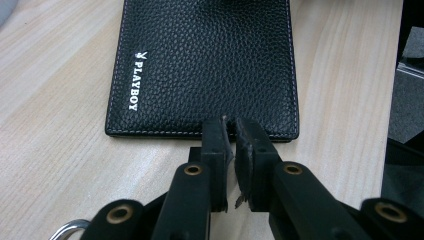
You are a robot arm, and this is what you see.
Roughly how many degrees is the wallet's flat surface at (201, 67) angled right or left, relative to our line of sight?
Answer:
right by 1°
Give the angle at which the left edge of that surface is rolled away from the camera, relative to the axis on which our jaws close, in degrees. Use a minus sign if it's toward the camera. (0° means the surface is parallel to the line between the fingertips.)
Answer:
-3
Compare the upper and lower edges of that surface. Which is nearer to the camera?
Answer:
lower
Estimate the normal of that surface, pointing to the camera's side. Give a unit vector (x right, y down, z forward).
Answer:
x=0.05, y=-0.32, z=-0.95
